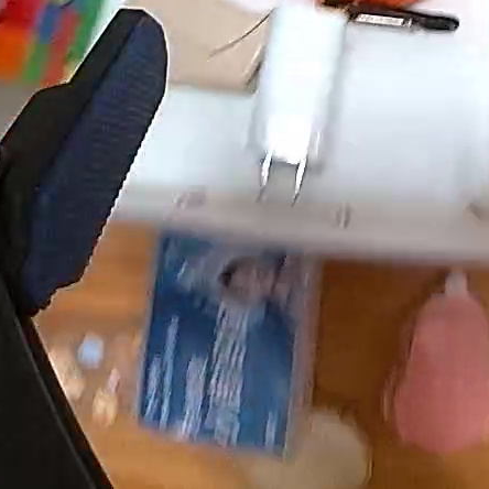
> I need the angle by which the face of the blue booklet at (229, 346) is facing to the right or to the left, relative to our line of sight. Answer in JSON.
{"direction": "left", "degrees": 16}
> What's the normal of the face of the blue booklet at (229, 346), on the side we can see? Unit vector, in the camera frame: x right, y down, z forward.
(-0.24, -0.08, -0.97)
